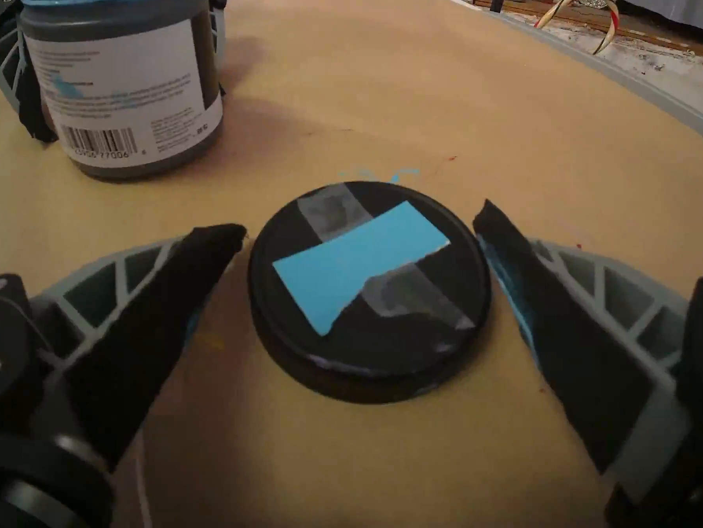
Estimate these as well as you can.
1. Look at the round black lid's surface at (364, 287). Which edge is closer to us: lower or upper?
the lower edge
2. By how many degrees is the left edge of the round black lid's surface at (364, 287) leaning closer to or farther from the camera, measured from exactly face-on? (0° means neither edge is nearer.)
4° closer to the camera
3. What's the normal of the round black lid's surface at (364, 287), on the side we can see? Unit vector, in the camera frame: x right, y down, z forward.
x=0.04, y=-0.59, z=-0.80
